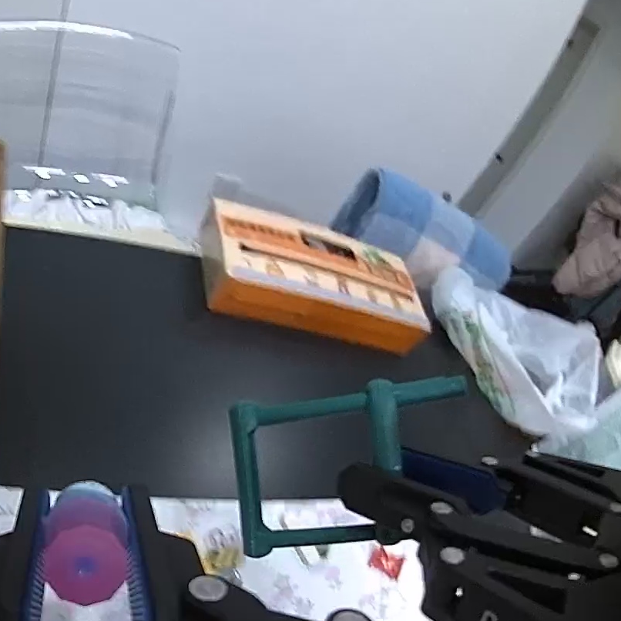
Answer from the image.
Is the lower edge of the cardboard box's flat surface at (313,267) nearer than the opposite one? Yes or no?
yes
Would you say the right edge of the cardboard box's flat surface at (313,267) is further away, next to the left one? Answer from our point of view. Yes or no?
yes
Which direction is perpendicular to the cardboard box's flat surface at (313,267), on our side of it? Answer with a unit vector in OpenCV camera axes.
(0.52, -0.58, -0.63)
